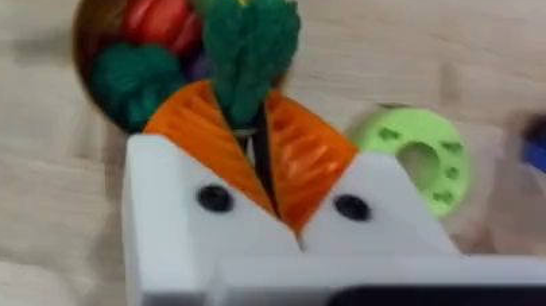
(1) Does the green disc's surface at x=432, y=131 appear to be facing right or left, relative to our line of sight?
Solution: right
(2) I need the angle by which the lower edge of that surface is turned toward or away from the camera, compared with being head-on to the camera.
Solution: away from the camera by 2 degrees
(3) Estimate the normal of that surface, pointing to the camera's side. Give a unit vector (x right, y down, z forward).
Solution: x=0.34, y=0.08, z=-0.94
